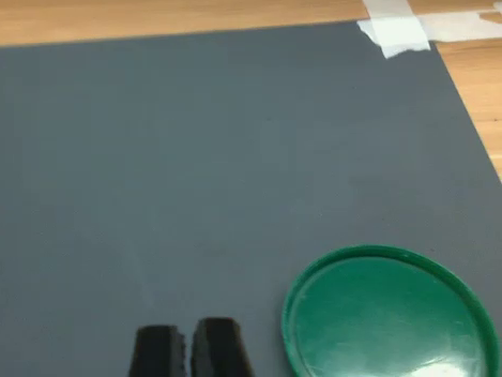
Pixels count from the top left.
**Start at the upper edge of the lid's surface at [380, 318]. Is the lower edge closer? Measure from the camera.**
yep

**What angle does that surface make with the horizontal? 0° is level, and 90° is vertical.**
2°

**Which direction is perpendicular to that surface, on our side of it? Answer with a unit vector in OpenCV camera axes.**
[-0.01, -0.64, -0.77]

